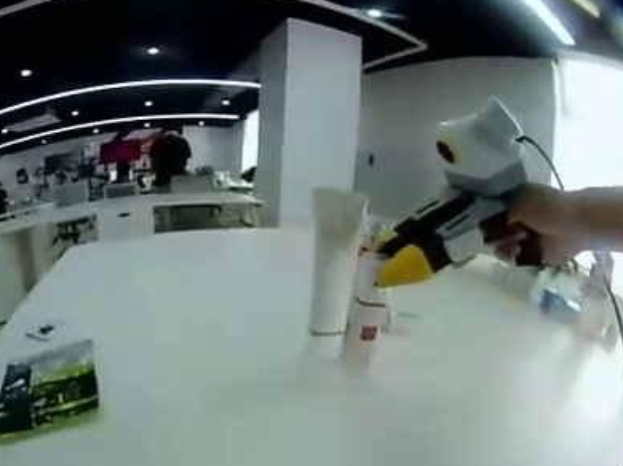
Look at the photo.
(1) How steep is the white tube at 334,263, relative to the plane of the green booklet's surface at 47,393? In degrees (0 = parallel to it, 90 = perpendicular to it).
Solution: 87°
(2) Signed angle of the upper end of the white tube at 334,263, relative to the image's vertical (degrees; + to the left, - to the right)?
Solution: -6
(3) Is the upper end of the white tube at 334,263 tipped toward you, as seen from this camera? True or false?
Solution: true
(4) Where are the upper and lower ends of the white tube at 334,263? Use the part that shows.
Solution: 340,190 and 326,337
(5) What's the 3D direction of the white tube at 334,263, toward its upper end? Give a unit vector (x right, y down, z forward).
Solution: x=0.08, y=-0.99, z=-0.12
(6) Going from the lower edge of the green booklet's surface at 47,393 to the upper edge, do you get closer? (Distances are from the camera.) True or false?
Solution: false
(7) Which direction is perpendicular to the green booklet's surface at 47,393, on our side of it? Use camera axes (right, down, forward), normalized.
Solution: x=0.10, y=-0.98, z=-0.17
